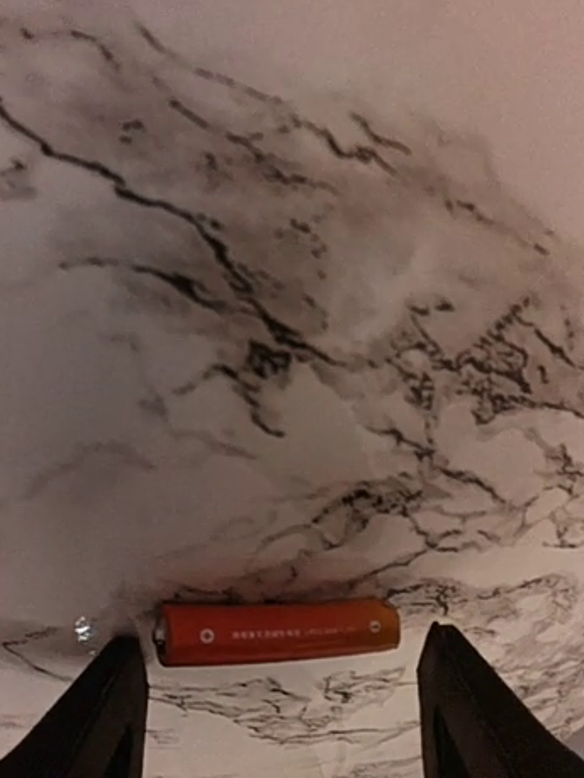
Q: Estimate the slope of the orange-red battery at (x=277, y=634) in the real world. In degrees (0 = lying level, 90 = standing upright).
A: 0°.
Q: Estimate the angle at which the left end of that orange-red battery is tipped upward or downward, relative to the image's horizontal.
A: 3° downward.
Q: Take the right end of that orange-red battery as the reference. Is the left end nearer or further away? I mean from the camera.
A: Nearer.
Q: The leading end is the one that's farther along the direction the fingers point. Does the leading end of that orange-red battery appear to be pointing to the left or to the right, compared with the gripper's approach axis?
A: To the right.
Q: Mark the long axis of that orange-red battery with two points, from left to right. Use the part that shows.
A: (x=155, y=635) and (x=399, y=624)
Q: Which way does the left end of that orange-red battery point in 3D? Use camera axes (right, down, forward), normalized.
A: (-0.88, -0.14, -0.45)
